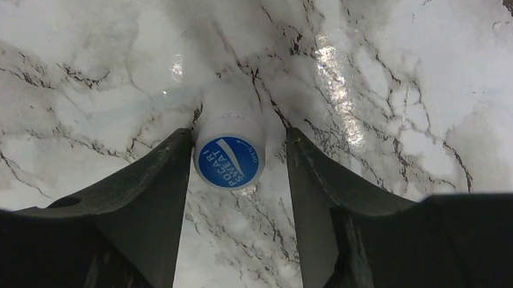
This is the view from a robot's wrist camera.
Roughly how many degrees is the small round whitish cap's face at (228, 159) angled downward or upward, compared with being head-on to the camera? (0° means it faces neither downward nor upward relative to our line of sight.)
Down by 34 degrees.
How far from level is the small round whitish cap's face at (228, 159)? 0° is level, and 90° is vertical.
3 degrees.
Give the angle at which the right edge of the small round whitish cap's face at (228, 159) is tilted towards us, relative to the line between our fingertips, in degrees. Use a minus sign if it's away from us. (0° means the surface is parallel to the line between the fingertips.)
-1
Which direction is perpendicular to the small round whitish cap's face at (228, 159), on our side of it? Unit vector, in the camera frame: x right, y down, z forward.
x=0.03, y=0.53, z=-0.85
